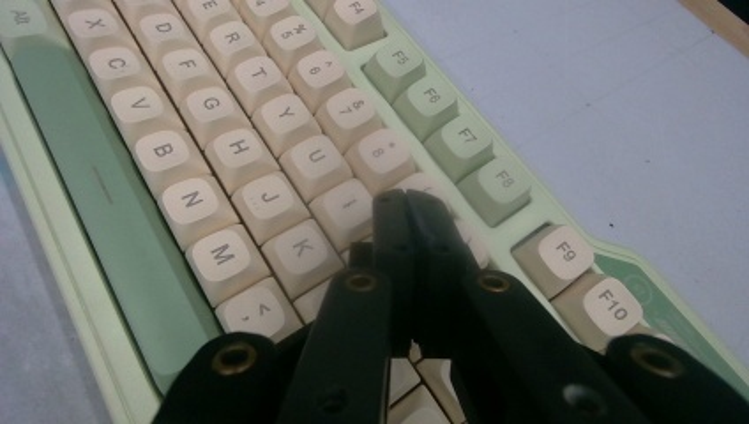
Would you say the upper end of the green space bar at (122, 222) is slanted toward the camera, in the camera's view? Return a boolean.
False
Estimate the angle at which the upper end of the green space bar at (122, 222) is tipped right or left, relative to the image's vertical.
25° left.
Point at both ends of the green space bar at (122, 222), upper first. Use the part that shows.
(37, 42) and (192, 374)
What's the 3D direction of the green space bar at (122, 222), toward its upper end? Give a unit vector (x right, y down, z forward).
[-0.55, -0.79, 0.28]
